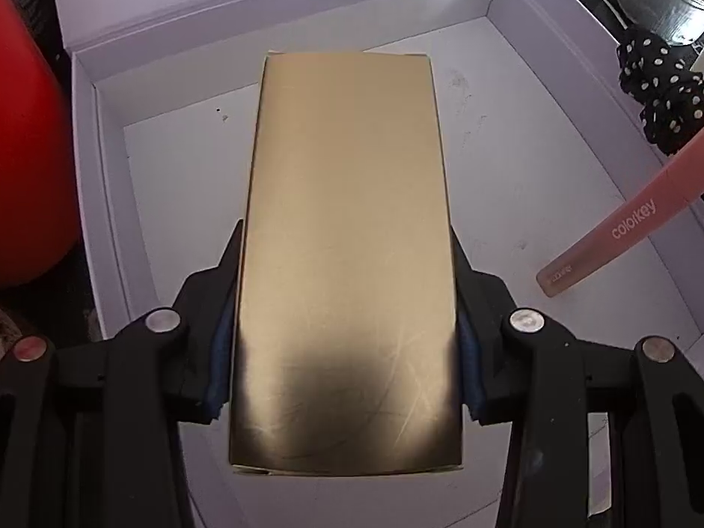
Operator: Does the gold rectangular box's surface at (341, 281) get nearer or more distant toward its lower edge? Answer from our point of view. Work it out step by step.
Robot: Normal (right, down, forward): x=0.03, y=-0.23, z=-0.97
Result: Nearer.
